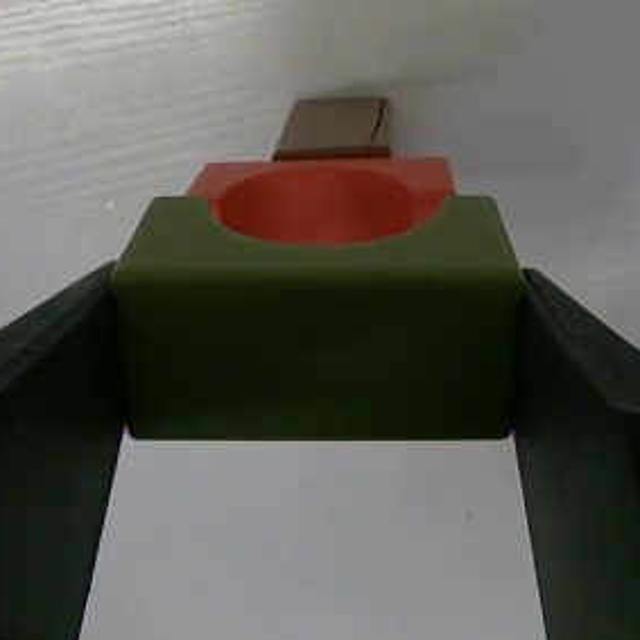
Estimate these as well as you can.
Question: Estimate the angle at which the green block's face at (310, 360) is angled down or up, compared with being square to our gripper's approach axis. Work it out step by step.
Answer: Normal (right, down, forward): x=-0.05, y=0.50, z=-0.86
Fingers: x=0.03, y=-0.86, z=0.51
Result: 29 deg up

